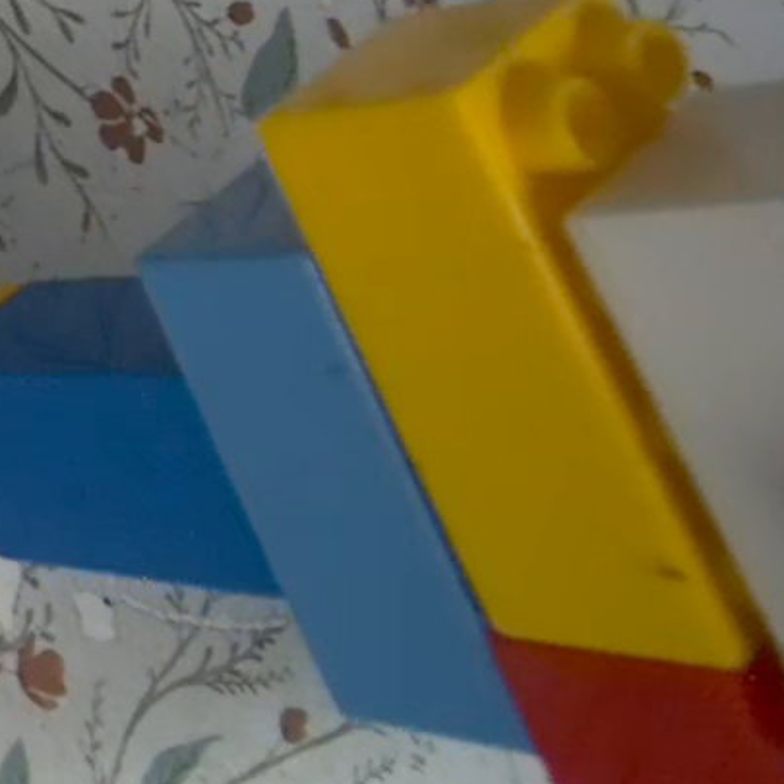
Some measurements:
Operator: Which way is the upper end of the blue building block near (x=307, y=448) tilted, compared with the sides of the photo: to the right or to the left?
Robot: Left.
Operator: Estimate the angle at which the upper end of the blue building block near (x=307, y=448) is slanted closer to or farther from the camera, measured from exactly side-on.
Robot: Closer by 23°.
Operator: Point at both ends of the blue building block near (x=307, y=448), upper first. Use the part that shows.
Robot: (x=183, y=185) and (x=449, y=752)
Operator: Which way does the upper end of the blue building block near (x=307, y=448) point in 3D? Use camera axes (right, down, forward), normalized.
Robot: [-0.27, -0.89, -0.36]
